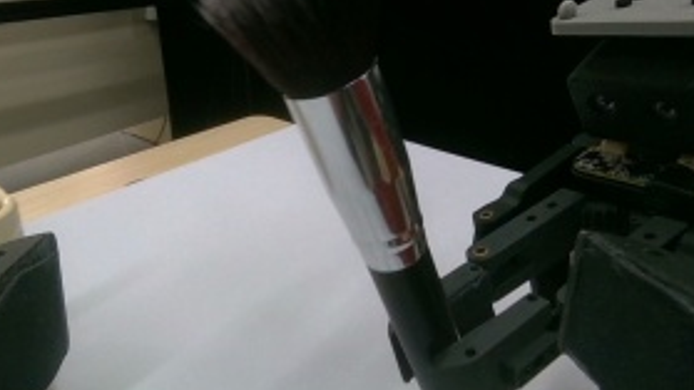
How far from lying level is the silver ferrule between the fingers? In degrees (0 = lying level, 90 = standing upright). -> 65 deg
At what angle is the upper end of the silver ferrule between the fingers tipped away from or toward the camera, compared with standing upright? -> Toward by 11 deg
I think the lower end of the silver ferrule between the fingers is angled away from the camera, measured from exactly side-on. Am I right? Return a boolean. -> True
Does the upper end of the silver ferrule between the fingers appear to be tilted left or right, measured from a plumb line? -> Left
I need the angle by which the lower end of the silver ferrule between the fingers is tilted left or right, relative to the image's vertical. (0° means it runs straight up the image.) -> Right by 20 deg
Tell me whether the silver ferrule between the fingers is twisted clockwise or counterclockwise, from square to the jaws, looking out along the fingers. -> Counterclockwise
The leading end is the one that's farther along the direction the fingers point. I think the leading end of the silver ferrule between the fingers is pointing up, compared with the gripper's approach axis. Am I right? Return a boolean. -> False
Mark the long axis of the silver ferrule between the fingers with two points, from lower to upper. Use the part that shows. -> (403, 268) and (332, 79)
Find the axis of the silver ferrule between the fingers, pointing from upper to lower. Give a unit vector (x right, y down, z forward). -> x=0.32, y=0.78, z=0.54
